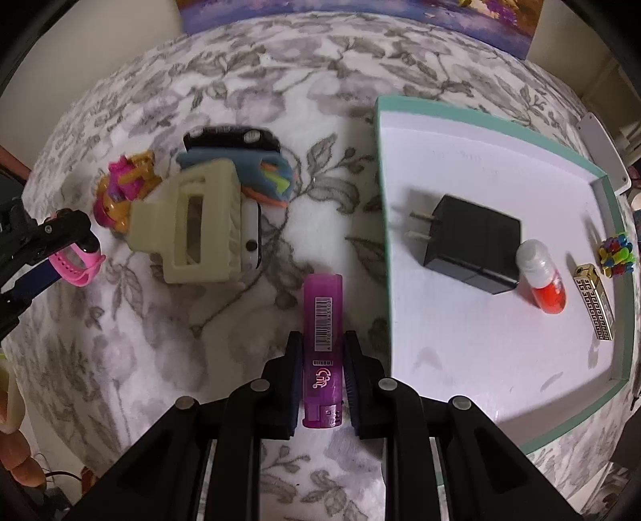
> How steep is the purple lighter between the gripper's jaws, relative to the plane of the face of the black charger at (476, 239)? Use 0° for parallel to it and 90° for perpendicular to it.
0 degrees
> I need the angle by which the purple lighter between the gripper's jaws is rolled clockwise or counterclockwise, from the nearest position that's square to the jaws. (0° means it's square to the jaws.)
CCW by 2 degrees
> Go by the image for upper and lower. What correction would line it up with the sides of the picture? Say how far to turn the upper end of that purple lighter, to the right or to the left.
Turn it right by 1 degree
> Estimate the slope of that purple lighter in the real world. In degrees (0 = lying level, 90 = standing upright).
3 degrees
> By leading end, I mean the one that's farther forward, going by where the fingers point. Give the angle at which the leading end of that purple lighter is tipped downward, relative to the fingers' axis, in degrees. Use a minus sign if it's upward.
-63
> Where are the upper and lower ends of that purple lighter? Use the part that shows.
(320, 273) and (324, 428)
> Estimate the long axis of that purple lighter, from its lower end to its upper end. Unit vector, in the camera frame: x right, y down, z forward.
[-0.02, -0.96, 0.27]
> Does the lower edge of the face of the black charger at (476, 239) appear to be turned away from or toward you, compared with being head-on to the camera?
Toward
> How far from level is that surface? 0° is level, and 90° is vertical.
5 degrees
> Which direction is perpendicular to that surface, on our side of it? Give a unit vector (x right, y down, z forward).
[-0.15, -0.27, -0.95]
